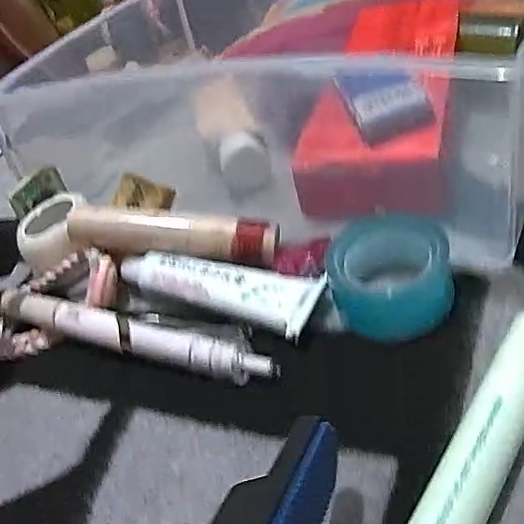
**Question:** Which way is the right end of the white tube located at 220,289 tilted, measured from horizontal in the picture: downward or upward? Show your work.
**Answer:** Ends: right 320,315; left 122,262
Result: downward

